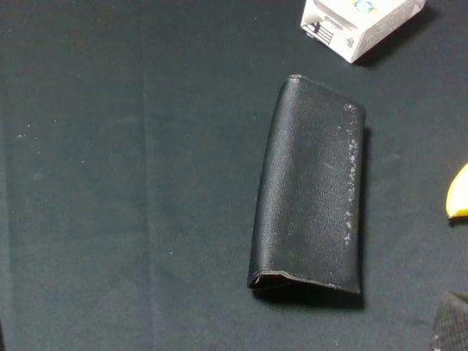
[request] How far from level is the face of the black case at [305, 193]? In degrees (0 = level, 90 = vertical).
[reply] 18°
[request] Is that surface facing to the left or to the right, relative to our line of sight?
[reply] To the right
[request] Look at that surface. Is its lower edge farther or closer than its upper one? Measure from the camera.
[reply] Closer
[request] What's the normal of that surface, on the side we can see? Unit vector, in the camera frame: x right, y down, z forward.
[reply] (0.36, -0.47, -0.81)
